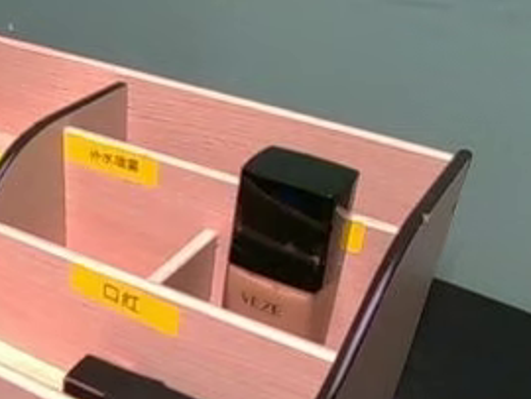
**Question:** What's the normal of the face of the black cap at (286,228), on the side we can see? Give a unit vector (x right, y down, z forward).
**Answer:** (-0.41, 0.36, -0.84)

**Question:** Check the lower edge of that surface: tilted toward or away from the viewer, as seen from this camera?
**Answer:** away from the viewer

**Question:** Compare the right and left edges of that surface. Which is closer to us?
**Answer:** the right edge

